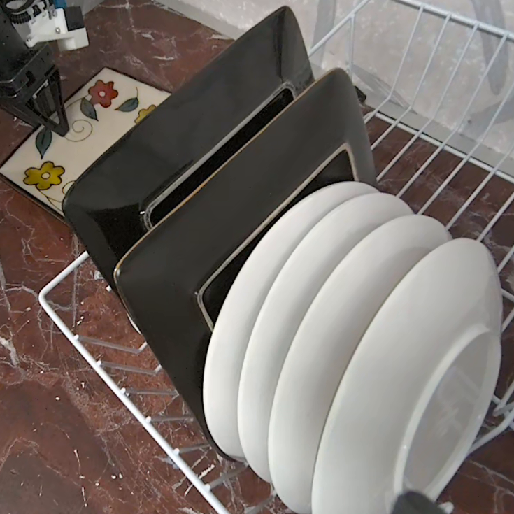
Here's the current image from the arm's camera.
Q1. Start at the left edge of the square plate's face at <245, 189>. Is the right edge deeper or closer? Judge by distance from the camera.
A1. deeper

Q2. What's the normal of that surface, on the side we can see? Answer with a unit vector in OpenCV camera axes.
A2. (0.52, 0.01, -0.85)

